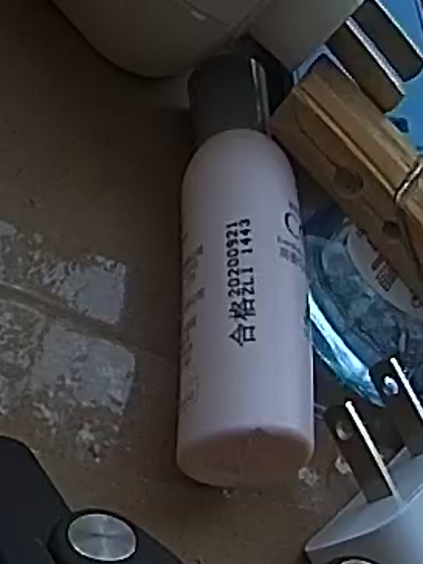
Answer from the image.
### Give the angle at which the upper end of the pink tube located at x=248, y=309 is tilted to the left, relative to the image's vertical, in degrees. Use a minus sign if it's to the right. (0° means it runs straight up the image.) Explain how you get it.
Ends: upper x=232, y=128; lower x=248, y=490
Result: 3

